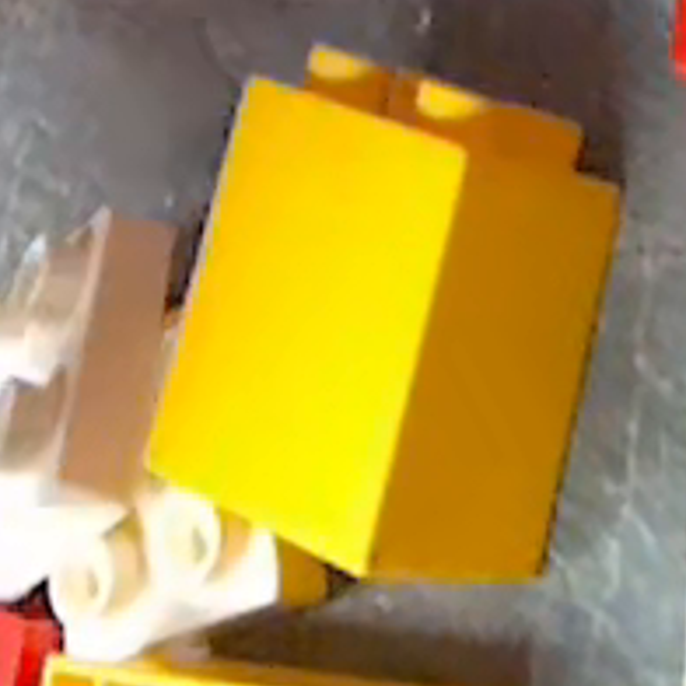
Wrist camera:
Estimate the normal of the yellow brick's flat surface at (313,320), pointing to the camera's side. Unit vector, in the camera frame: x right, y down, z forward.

x=-0.61, y=-0.09, z=-0.79

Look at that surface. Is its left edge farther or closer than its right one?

farther

